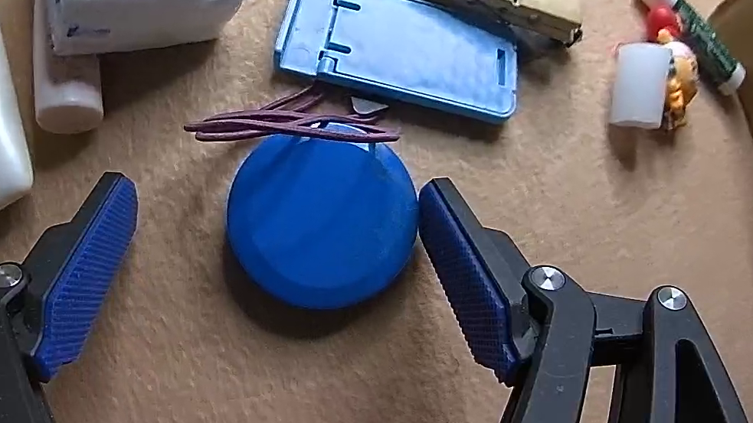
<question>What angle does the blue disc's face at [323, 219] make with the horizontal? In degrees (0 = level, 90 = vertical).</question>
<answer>1 deg</answer>
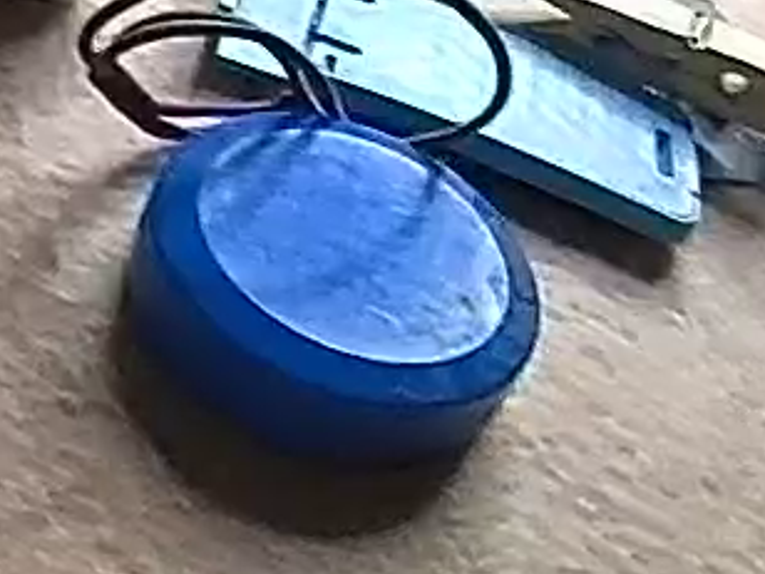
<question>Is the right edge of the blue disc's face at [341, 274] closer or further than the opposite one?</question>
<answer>further</answer>
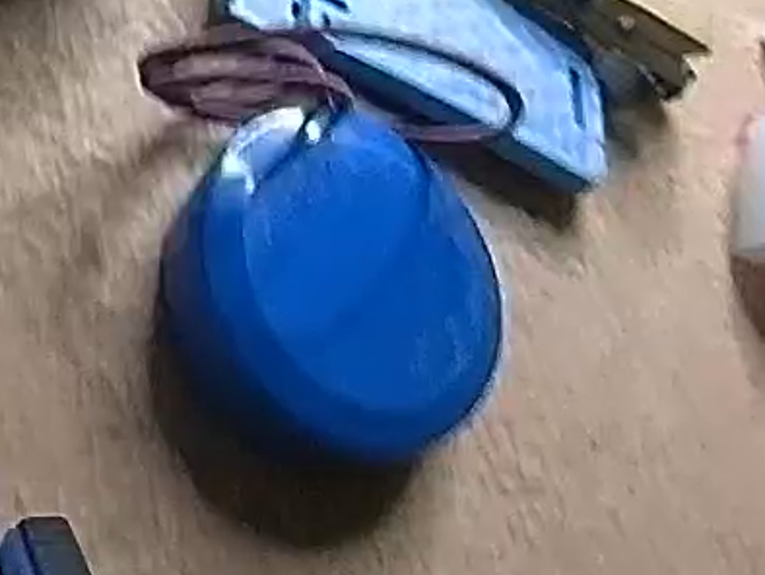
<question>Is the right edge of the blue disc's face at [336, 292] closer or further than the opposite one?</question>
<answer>further</answer>
